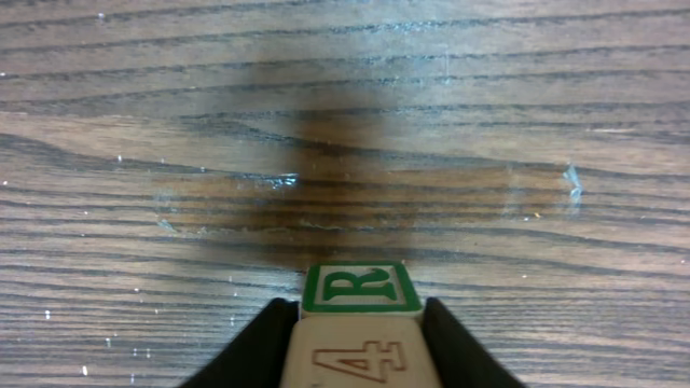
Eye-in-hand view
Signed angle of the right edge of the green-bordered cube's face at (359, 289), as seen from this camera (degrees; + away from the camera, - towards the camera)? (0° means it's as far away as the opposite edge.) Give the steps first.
Normal (right, down, forward): (0.01, -0.98, -0.22)
Result: 3

